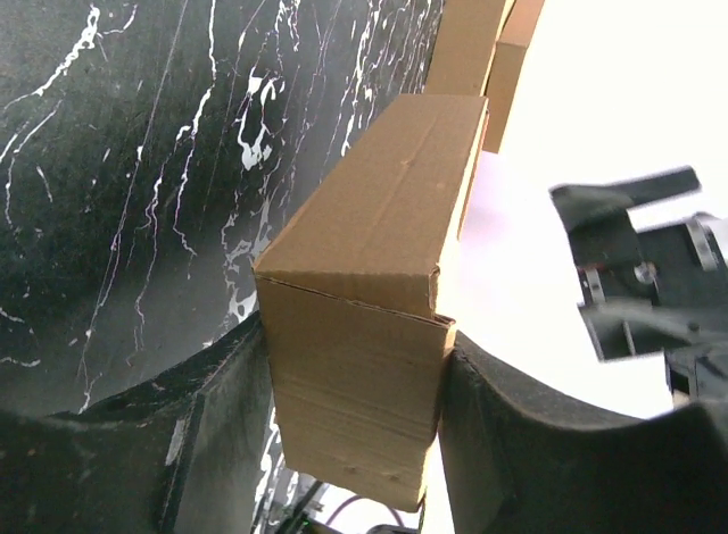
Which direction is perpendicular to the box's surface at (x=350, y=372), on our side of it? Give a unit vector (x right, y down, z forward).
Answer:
[-0.27, 0.50, -0.82]
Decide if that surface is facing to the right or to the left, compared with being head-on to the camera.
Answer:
To the left.
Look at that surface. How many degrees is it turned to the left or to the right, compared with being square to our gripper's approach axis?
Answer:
To the left by 17 deg.
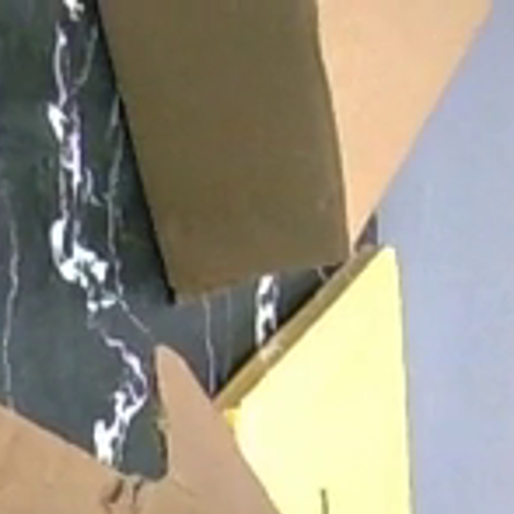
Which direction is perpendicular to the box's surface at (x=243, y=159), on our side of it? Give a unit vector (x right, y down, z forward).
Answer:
[-0.28, 0.51, -0.81]
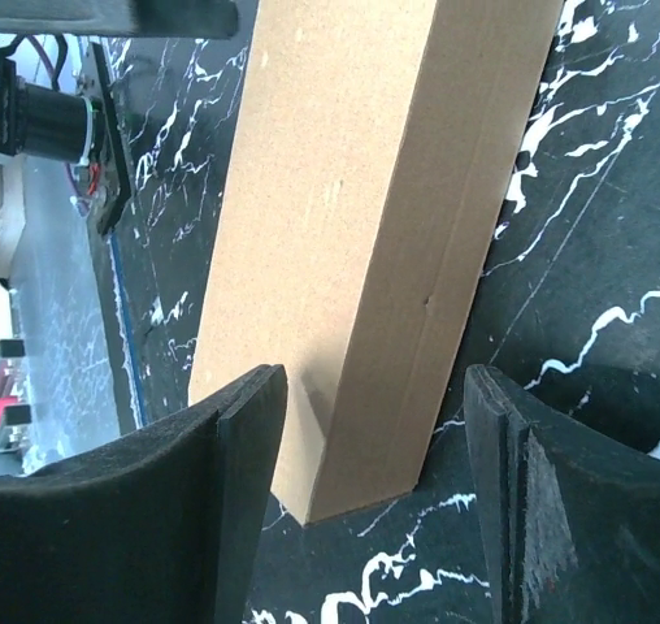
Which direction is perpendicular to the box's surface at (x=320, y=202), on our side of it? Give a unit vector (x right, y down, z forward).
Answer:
[-0.78, -0.02, -0.62]
